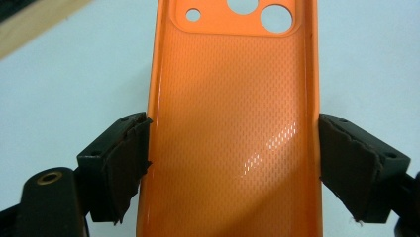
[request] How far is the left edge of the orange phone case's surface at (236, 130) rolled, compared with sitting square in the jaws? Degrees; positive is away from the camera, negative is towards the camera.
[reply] 2
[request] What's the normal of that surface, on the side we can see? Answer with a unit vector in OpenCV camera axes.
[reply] x=-0.04, y=-0.15, z=-0.99
